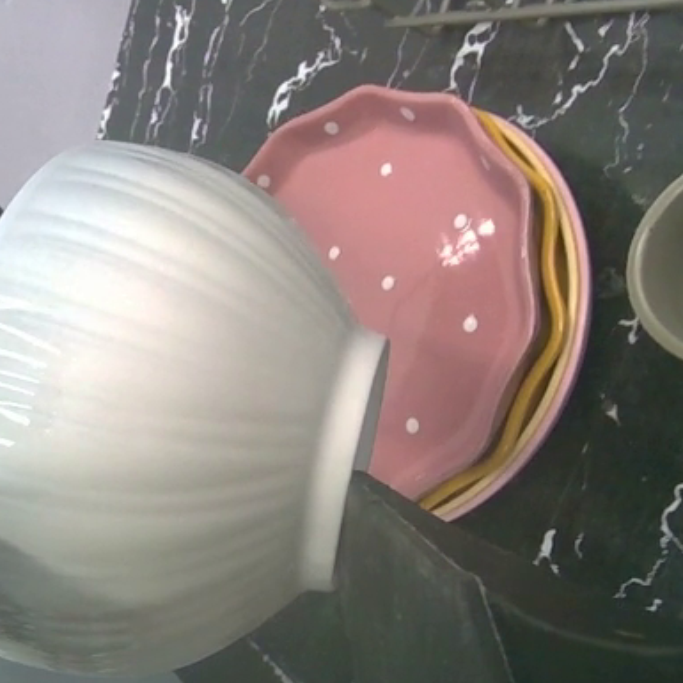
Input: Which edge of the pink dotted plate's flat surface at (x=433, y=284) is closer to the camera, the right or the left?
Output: Right.
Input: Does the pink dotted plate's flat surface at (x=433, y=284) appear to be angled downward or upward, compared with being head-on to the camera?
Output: Up.
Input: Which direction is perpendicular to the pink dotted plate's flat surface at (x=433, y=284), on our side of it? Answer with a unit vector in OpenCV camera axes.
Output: [-0.66, -0.16, -0.74]
